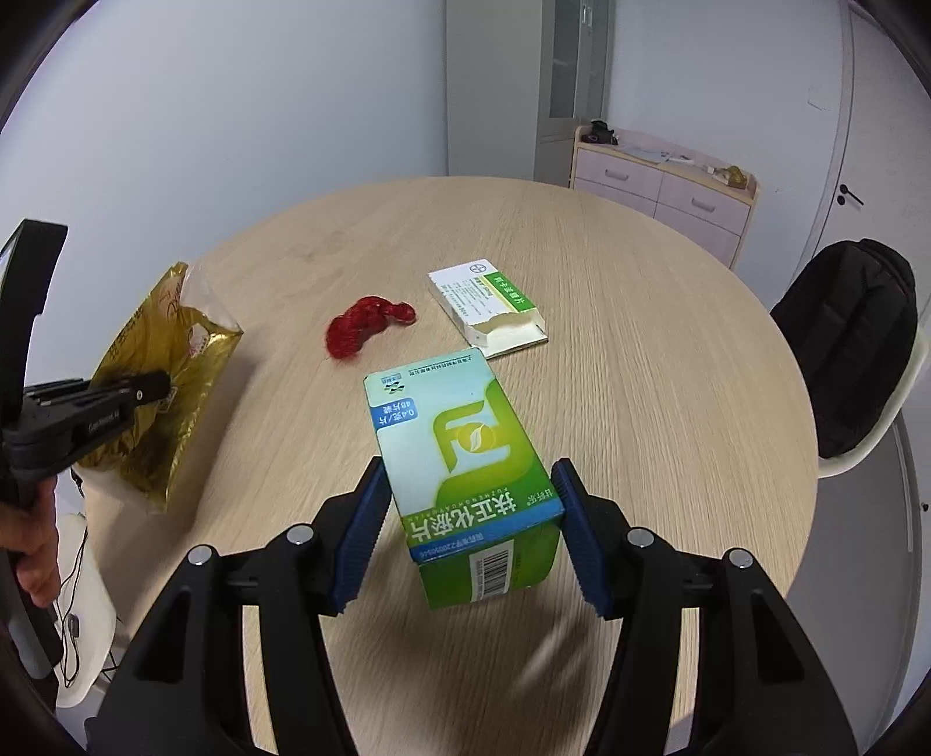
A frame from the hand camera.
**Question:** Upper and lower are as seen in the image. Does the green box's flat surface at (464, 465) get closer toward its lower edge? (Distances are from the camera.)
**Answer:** Yes.

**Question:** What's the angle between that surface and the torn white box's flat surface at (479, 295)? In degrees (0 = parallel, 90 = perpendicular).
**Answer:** 4°.

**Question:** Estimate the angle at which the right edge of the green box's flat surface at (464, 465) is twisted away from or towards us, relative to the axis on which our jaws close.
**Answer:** 1° away.

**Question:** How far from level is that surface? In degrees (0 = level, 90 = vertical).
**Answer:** 4°.

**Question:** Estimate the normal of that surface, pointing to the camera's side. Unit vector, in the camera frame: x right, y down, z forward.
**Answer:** x=0.00, y=-0.64, z=-0.77

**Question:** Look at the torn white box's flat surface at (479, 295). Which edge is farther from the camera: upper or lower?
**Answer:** Upper.

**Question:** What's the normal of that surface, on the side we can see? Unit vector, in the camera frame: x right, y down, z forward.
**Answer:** x=-0.04, y=-0.69, z=-0.73

